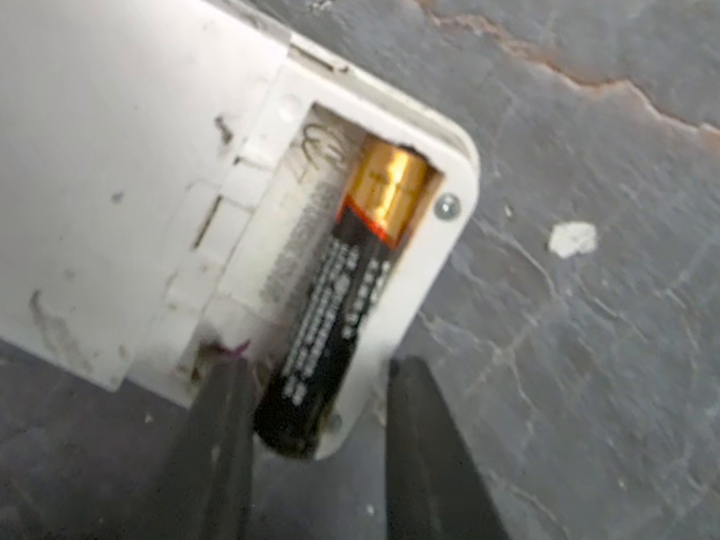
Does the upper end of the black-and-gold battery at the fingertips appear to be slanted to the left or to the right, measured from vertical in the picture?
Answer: To the right
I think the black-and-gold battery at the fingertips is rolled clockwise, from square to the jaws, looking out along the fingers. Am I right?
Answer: Yes
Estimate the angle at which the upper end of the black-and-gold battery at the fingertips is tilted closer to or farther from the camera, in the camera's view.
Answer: Closer to the camera by 17°
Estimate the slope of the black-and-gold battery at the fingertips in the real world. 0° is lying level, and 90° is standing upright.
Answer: 8°
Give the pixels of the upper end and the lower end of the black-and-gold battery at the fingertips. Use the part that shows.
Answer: (402, 146) and (276, 451)
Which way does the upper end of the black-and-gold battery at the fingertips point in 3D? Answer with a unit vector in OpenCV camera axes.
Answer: x=0.42, y=-0.87, z=-0.25
